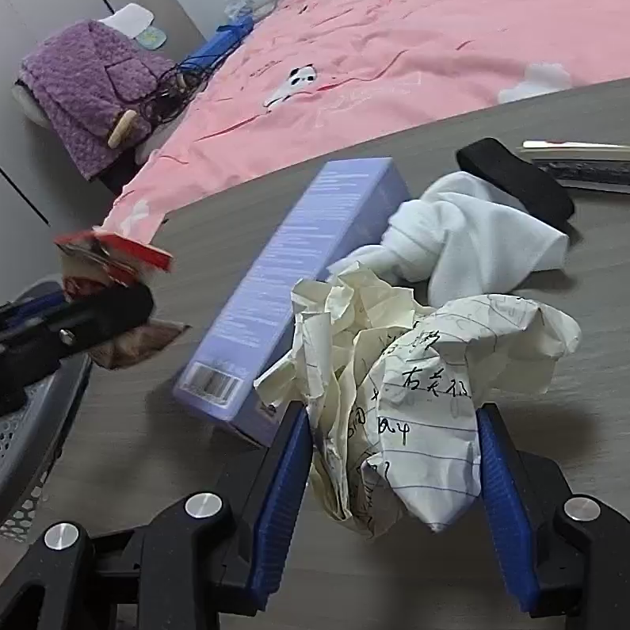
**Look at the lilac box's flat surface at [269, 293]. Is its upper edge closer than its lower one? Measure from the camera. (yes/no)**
No.

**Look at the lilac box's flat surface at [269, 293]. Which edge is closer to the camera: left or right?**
Right.

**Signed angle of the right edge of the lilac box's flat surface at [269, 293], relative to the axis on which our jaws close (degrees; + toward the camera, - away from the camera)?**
22

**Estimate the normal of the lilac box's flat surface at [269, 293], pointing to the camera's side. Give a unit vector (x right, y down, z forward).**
[-0.49, -0.58, -0.66]

